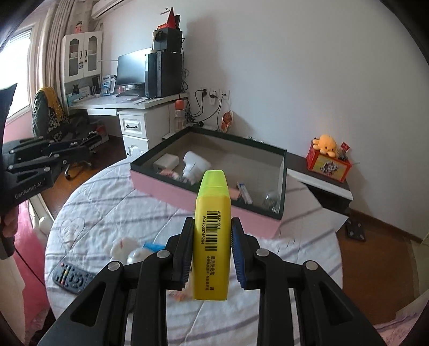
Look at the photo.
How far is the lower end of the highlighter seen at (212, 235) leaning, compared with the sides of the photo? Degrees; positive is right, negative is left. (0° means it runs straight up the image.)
-4
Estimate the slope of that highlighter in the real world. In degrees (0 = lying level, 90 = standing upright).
17°
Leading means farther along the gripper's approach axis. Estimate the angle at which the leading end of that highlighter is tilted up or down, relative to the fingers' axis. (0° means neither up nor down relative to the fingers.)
41° up
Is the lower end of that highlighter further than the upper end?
no
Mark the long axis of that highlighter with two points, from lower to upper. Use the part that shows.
(208, 300) and (216, 170)
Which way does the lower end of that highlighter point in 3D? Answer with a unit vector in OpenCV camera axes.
x=-0.05, y=0.80, z=-0.60
